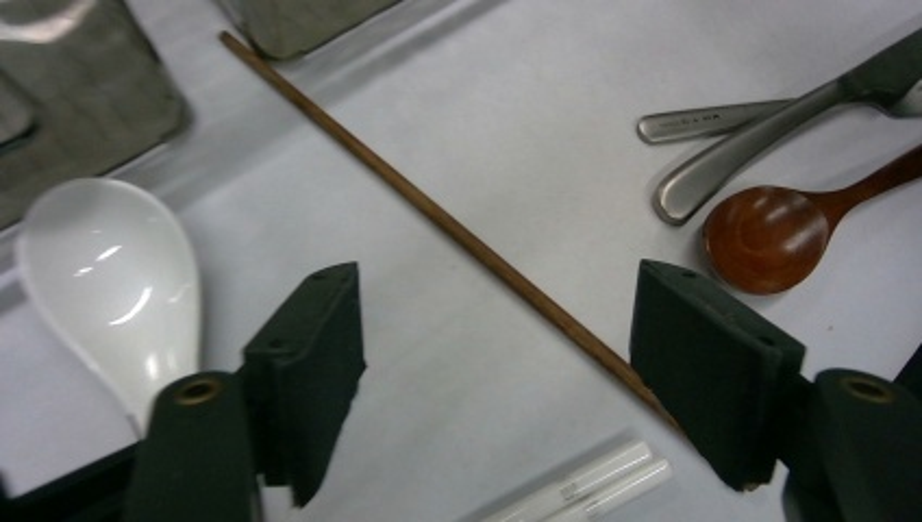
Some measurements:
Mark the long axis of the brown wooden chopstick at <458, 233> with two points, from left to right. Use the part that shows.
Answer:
<220, 33> and <684, 423>
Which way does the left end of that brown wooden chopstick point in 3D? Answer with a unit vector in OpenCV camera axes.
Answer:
x=-0.76, y=-0.64, z=0.04
